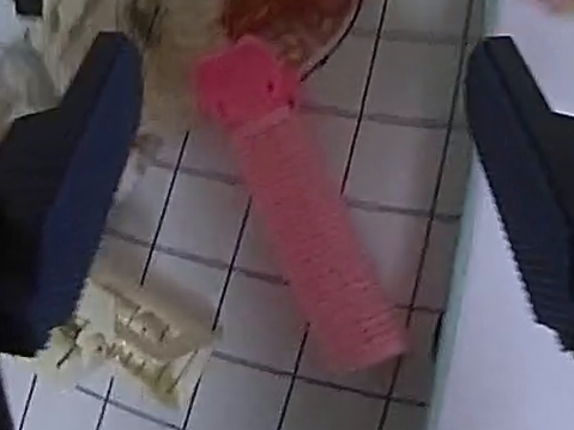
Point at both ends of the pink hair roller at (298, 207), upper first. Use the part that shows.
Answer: (230, 41) and (371, 369)
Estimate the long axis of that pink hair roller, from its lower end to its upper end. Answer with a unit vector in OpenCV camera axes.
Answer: x=-0.36, y=-0.90, z=0.25
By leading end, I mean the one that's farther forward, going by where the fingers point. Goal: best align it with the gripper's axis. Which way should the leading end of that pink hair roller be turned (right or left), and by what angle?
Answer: Turn it 25° right
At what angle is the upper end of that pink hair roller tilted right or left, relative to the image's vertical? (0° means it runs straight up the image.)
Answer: 23° left
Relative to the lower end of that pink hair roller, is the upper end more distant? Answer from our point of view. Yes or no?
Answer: Yes
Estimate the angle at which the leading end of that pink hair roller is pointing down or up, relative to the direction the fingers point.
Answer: 32° up
